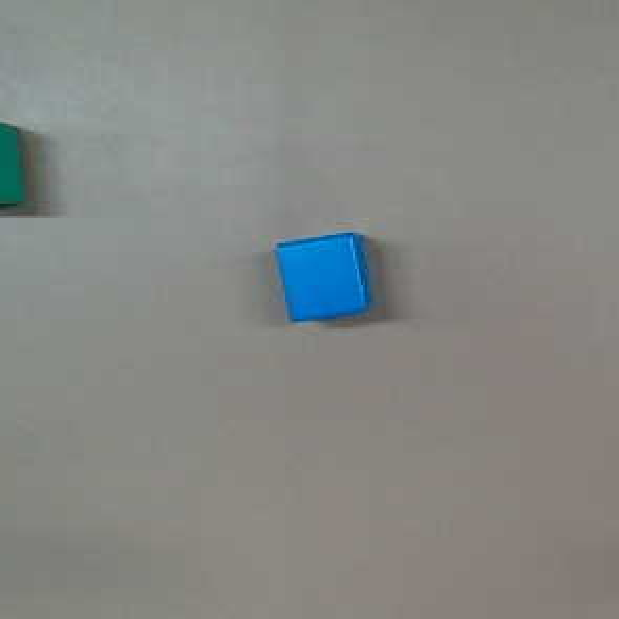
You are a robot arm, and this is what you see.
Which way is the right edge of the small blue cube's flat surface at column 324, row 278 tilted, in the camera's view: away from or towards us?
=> towards
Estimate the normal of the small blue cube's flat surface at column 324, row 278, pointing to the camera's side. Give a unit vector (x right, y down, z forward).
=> [-0.20, 0.07, -0.98]
